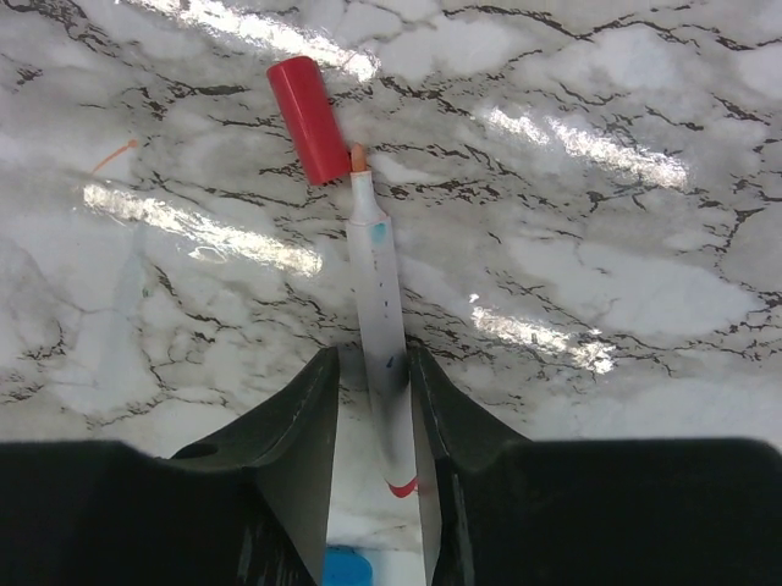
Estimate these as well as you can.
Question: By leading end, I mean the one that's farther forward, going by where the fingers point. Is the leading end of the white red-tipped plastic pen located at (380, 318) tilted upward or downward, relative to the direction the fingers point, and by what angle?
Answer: Up by 61°.

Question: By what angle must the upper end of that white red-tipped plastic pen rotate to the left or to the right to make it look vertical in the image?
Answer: Turn it right by 8°.

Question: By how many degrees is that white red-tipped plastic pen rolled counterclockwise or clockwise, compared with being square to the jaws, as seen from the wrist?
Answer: CCW by 7°.

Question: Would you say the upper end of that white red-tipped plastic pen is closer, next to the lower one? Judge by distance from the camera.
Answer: Yes.

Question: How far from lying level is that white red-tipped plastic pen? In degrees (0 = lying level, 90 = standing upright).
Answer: 0°.

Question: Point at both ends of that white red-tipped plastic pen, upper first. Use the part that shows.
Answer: (357, 144) and (405, 496)

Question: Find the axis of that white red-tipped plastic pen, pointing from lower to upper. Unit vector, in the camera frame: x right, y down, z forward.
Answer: (-0.12, -0.93, -0.34)

